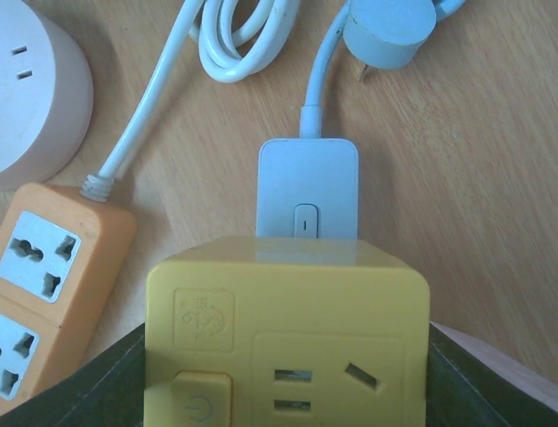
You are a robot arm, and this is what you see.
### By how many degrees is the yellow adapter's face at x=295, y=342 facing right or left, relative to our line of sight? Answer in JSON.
{"direction": "none", "degrees": 0}

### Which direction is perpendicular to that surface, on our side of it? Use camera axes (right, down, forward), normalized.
x=-0.05, y=0.00, z=-1.00

